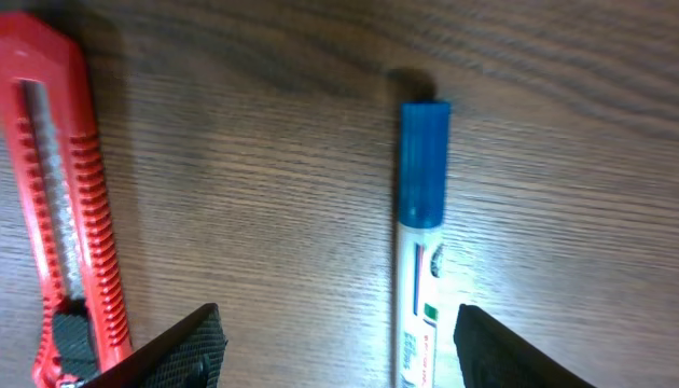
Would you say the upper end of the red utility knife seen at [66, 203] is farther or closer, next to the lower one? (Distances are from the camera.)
closer

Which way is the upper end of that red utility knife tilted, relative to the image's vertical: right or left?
left

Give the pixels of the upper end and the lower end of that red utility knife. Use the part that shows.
[36, 15] and [93, 379]

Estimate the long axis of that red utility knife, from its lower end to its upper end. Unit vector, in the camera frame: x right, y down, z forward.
[0.13, -0.93, -0.34]

